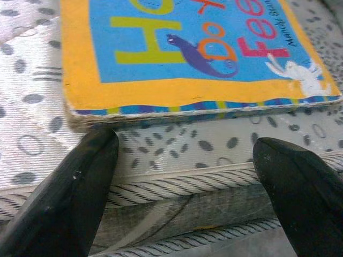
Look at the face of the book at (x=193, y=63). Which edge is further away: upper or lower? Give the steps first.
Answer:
Normal (right, down, forward): x=0.29, y=-0.40, z=-0.87
Result: Upper.
